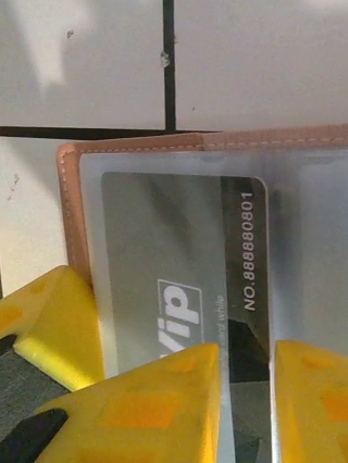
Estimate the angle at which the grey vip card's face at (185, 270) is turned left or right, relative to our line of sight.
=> left by 40°
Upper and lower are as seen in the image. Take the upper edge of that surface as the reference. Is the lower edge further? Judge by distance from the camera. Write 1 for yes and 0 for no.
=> 1
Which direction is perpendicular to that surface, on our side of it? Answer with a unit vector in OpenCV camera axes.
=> x=-0.64, y=0.21, z=-0.74
